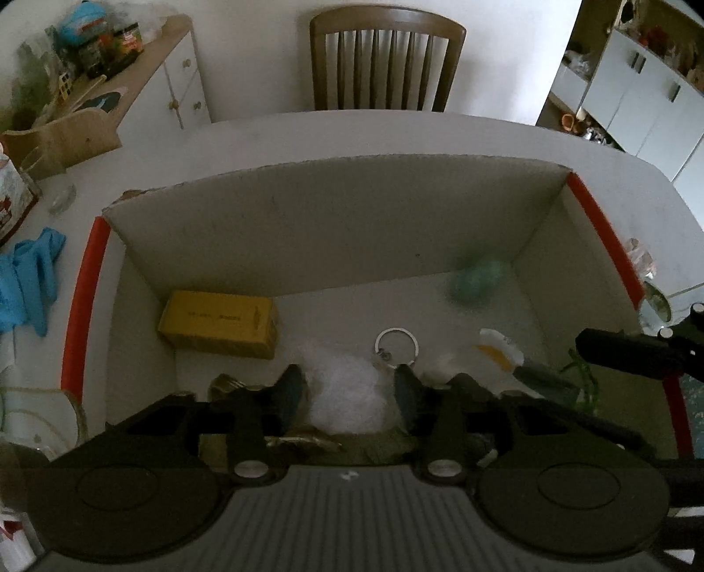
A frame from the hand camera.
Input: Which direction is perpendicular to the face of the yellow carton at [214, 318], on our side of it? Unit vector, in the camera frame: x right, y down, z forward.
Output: x=0.08, y=-0.45, z=-0.89
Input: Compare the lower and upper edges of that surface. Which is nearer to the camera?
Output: The lower edge
